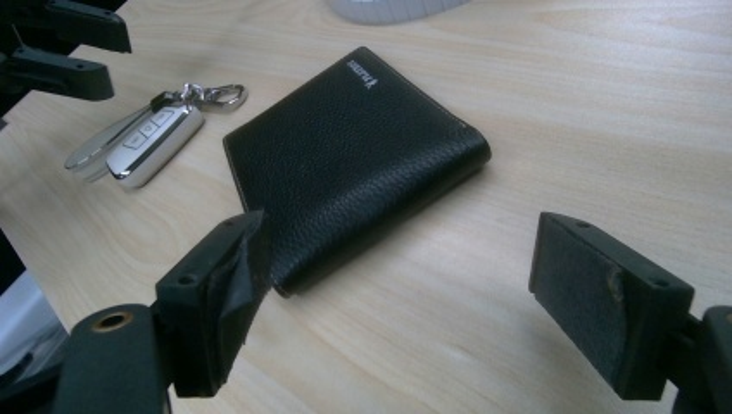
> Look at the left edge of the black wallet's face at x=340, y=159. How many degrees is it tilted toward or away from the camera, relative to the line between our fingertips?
21° away
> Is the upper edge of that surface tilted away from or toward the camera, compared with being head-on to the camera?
Away
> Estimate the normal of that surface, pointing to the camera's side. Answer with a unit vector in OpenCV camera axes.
x=-0.35, y=-0.52, z=-0.78
